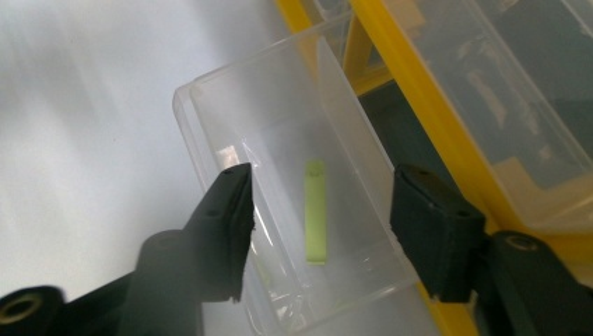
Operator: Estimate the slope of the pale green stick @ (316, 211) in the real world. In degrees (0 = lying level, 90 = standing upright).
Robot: 2°
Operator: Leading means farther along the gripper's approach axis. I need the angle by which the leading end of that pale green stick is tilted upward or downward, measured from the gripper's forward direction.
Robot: Upward by 60°
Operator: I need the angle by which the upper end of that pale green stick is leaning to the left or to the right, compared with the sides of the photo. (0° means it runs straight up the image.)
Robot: To the right by 1°
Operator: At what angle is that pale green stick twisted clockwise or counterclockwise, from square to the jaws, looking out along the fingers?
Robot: Clockwise by 1°
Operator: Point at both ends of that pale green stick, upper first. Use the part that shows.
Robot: (317, 160) and (316, 264)
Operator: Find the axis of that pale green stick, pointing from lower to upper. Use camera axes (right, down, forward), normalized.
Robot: (0.02, -0.98, 0.20)
